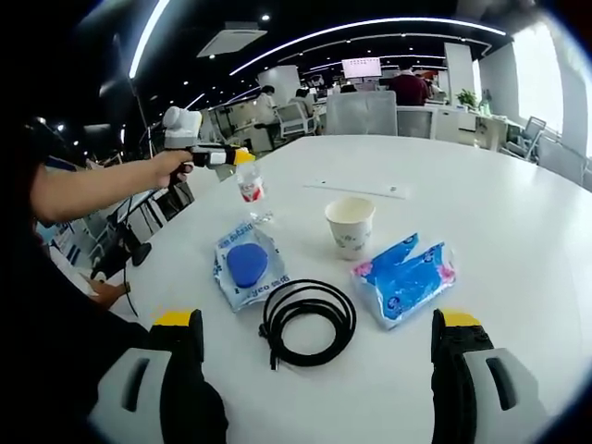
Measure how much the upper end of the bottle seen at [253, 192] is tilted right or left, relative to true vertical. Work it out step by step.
Ends: upper [245, 162]; lower [263, 222]
Axis, lower to upper (right, down, forward): (-0.14, -0.75, -0.65)
Up: (-0.25, -0.79, -0.56)
Result: Right by 4 degrees.
